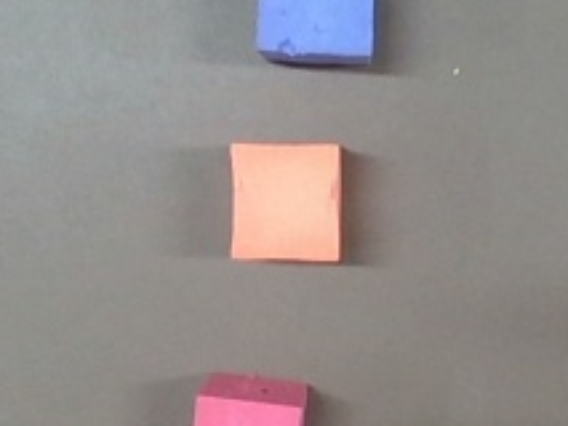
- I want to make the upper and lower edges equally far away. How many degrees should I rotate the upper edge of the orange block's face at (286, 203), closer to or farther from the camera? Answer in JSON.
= {"turn": "farther", "degrees": 1}
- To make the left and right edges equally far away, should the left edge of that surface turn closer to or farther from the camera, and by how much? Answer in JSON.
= {"turn": "closer", "degrees": 2}
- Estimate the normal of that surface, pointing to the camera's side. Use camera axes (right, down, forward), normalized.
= (-0.04, 0.02, -1.00)
